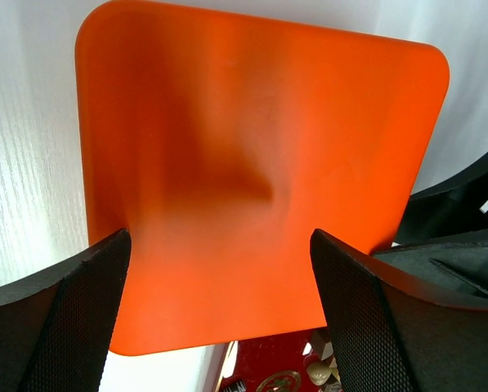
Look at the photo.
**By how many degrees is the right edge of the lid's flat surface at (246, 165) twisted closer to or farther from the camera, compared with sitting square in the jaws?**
Farther by 16°.

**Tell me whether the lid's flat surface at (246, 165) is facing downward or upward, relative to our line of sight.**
Down.

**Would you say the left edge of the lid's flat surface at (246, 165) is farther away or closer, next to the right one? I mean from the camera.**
Closer.

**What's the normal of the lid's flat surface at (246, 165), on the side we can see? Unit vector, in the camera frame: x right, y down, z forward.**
(0.34, 0.41, -0.85)

